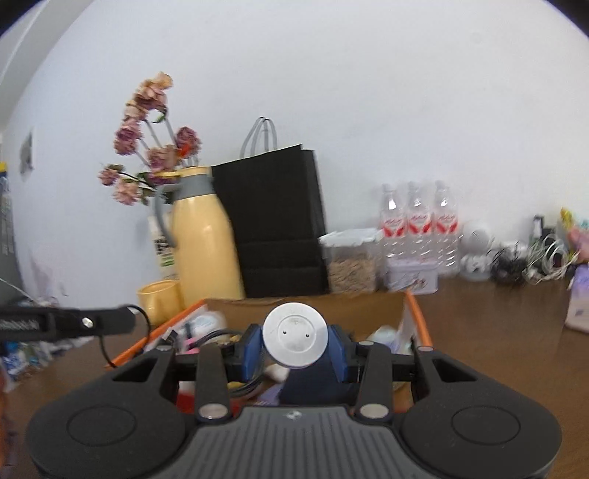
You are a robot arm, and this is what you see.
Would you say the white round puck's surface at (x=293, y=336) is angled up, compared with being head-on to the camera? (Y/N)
Y
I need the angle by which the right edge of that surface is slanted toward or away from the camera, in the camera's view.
away by 2 degrees
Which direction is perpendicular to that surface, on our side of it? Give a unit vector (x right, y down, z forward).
(0.03, -0.55, -0.83)
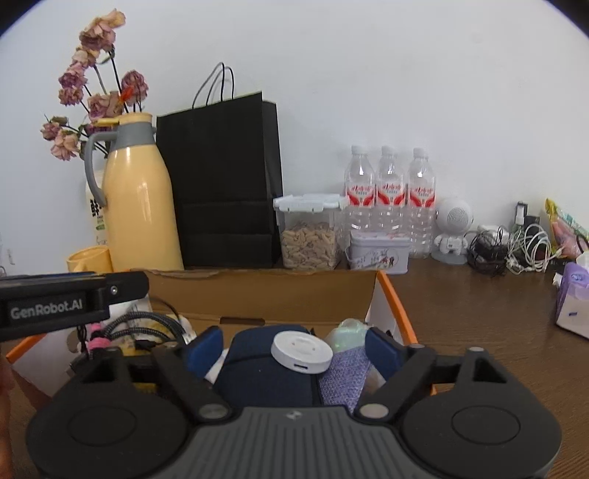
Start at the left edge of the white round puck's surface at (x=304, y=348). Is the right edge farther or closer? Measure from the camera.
farther
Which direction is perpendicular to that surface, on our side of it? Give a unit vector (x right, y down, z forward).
(0.19, -0.96, -0.21)
